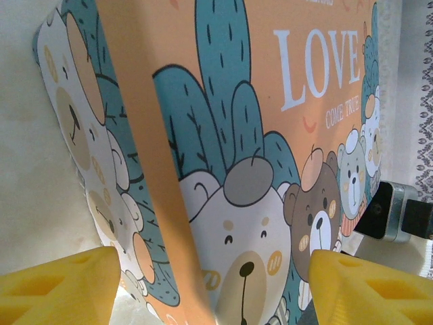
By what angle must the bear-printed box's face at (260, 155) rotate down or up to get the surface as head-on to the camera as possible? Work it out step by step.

Normal (right, down, forward): (0.70, 0.06, -0.71)
Result: turn it up by 4°

